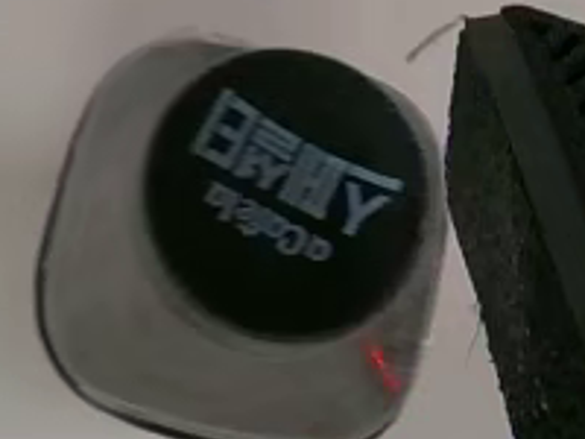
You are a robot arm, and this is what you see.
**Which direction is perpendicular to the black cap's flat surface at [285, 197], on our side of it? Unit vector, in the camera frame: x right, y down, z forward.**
(0.18, -0.11, -0.98)

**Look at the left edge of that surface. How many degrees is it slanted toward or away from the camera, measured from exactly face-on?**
toward by 10 deg

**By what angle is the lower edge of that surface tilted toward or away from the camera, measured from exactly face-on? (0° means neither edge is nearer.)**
toward by 7 deg

